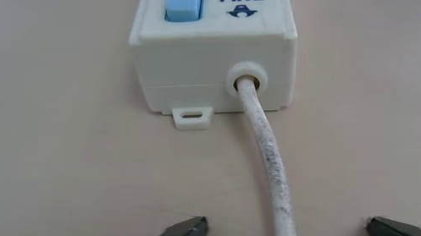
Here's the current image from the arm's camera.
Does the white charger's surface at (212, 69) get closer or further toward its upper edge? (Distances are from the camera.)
closer
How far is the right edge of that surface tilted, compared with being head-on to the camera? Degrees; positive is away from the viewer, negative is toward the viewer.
-4
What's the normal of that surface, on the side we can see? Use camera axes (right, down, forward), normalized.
(-0.07, 0.60, -0.80)
